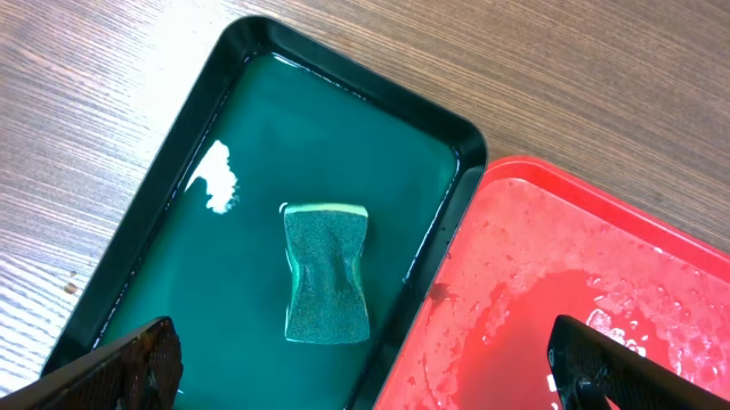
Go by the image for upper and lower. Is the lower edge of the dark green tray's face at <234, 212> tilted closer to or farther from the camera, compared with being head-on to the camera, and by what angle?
1° closer to the camera
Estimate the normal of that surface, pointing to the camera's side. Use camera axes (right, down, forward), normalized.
[0.10, -0.04, -0.99]
